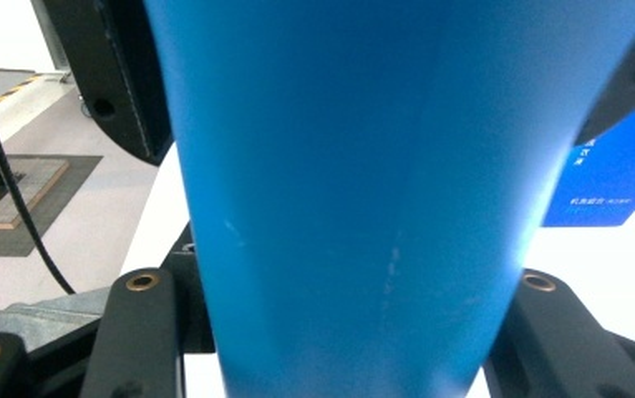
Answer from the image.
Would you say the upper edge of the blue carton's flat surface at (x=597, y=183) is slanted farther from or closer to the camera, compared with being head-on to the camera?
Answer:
Closer
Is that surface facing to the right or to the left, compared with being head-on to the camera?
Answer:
Right
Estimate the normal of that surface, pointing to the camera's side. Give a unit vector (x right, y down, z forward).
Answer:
(0.09, 0.64, -0.76)
